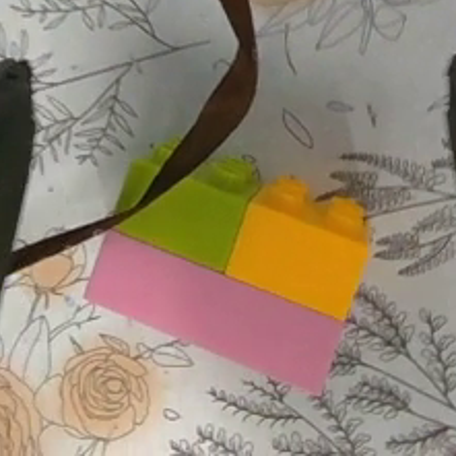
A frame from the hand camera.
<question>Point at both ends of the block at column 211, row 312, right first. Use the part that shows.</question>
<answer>column 332, row 362 and column 93, row 262</answer>
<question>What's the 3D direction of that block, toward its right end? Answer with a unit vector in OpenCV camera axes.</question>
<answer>[0.93, 0.36, -0.09]</answer>
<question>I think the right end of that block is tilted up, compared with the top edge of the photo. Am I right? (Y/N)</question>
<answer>N</answer>
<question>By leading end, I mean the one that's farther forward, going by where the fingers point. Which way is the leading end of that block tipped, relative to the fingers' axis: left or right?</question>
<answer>left</answer>
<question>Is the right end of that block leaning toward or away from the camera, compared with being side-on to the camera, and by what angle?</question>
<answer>5 degrees toward the camera</answer>
